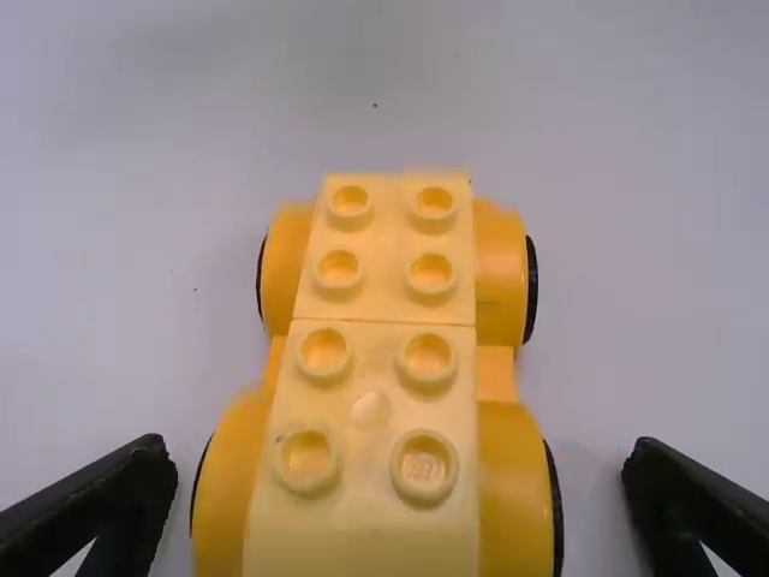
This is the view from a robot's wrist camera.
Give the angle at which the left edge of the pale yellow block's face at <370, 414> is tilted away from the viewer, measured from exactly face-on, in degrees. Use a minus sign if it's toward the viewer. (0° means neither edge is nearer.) 6
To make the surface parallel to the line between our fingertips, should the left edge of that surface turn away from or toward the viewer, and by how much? Turn it 3° toward the viewer.
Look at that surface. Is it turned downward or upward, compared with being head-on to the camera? Upward.
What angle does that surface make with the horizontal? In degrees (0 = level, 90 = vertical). 2°.
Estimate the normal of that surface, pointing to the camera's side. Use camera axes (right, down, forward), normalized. [-0.07, -0.53, -0.85]
